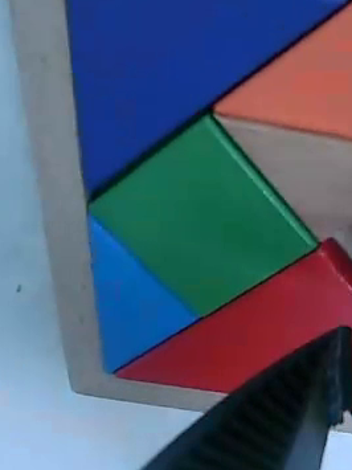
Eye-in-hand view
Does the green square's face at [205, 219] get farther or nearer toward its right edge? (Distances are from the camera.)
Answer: Nearer.
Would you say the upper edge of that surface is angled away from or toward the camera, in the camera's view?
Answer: Toward the camera.
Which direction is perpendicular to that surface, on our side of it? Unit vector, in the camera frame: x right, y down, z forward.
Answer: [-0.31, 0.53, -0.79]
